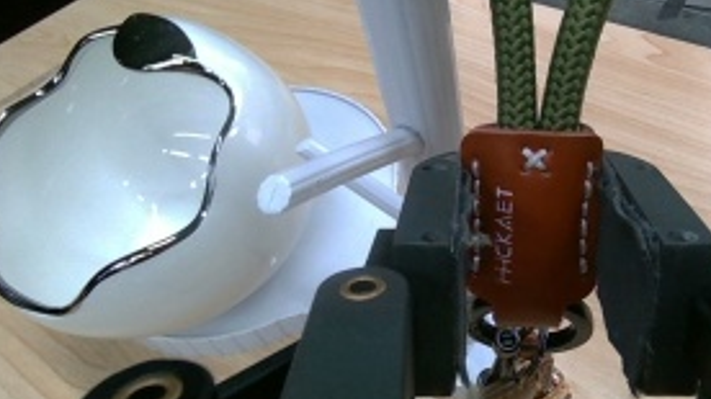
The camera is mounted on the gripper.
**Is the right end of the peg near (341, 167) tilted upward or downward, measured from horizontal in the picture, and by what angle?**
Up by 22°

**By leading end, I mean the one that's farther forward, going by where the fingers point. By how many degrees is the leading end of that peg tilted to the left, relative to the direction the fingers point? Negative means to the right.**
-21

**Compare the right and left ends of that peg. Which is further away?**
Right

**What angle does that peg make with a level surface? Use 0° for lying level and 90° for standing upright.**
34°

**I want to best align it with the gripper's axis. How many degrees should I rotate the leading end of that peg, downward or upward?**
Turn it up by 3°

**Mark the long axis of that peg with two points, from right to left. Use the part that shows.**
(420, 135) and (256, 201)

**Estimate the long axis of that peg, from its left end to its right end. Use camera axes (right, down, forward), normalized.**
(0.55, -0.29, 0.78)

